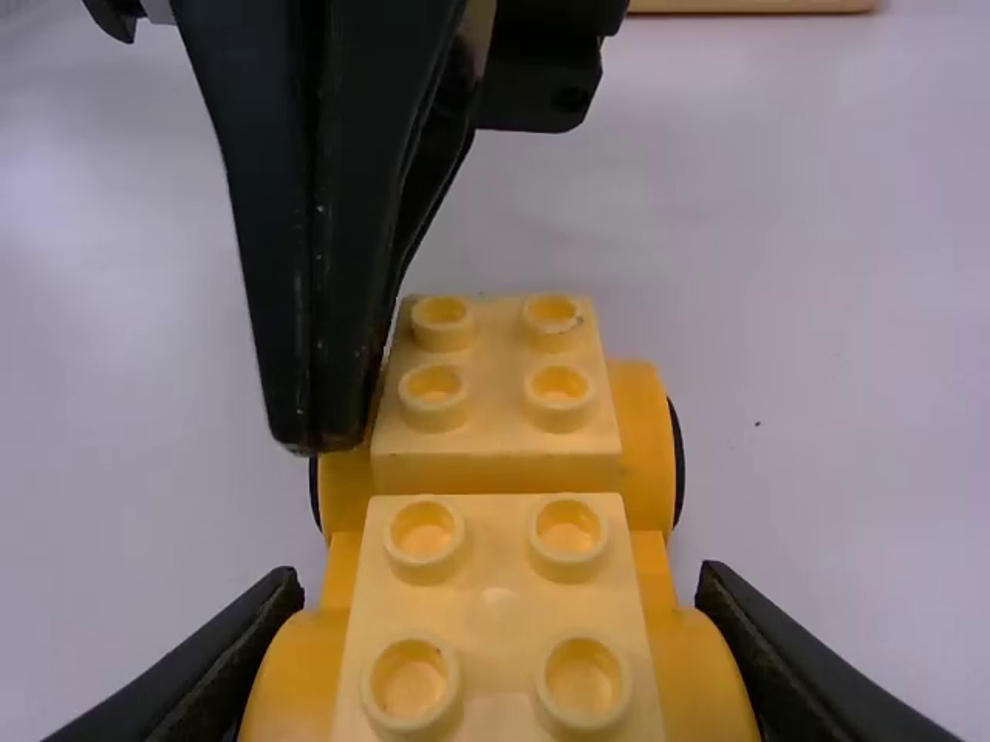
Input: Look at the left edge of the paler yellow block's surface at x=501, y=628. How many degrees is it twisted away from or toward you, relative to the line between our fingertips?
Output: 0 deg
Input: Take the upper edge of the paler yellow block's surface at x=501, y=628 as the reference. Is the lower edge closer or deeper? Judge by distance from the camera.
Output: closer
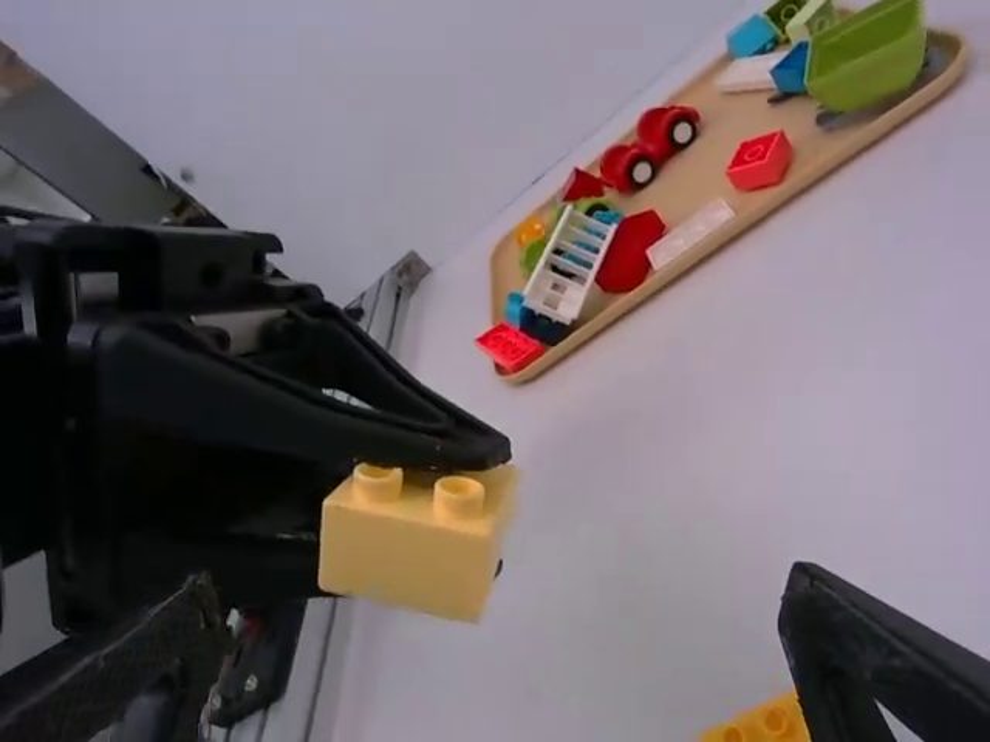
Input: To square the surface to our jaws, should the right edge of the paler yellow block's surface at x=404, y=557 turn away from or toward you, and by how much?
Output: turn it 5 deg away from me
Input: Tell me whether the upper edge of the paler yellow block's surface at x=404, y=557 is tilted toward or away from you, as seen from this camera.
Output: toward
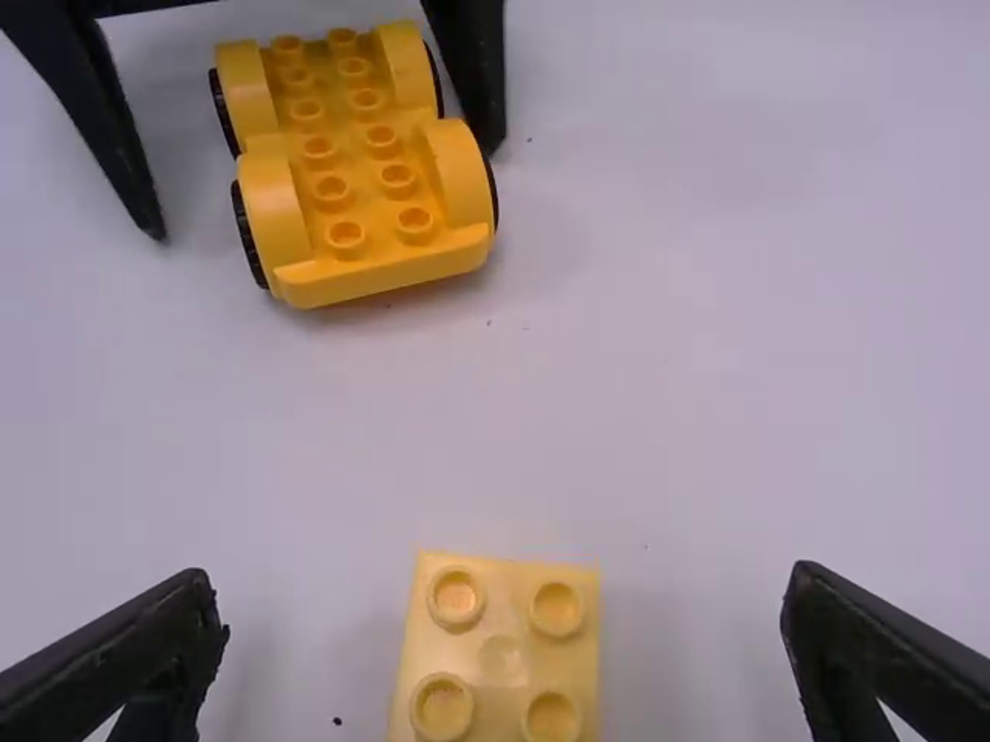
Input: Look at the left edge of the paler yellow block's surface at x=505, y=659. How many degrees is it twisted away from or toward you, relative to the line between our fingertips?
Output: 4 deg toward
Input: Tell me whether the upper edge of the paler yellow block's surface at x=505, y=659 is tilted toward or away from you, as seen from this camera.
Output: away
